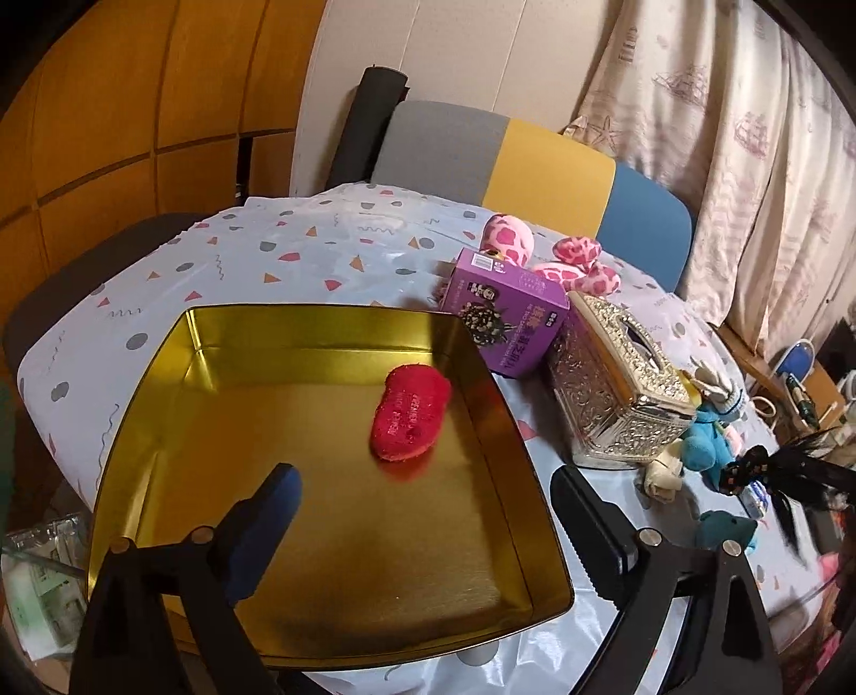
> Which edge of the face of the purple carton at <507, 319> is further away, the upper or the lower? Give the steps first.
Normal (right, down, forward): [-0.22, 0.56, -0.80]
Result: lower
